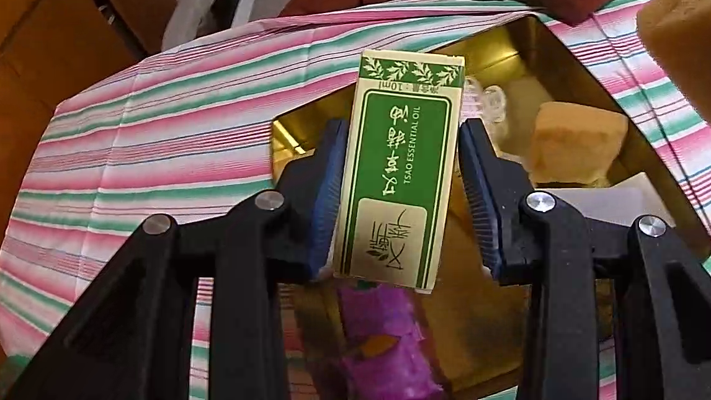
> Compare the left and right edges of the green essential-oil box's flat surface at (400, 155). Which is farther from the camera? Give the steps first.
Normal (right, down, forward): x=-0.27, y=0.13, z=-0.95
Result: left
